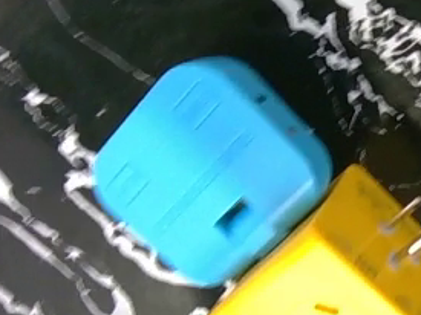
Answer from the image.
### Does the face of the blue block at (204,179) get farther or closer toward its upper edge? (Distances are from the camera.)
Closer.

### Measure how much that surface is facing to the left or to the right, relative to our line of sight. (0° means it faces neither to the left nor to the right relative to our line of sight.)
27° to the left.

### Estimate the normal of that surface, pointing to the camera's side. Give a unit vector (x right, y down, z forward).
[-0.43, 0.29, -0.86]

